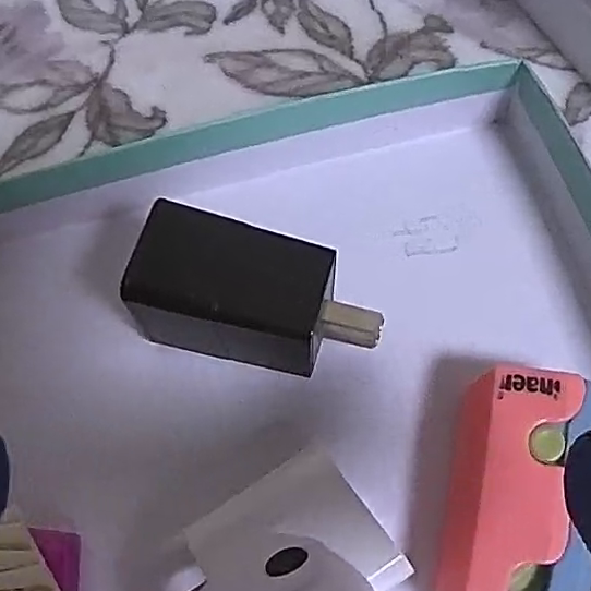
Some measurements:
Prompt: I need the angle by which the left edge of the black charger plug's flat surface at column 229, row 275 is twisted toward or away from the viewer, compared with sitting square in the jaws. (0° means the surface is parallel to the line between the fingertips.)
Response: 2° away

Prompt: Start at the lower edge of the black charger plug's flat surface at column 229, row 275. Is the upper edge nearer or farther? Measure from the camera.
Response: farther

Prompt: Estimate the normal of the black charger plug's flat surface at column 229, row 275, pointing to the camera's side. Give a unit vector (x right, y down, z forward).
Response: (-0.01, -0.33, -0.94)

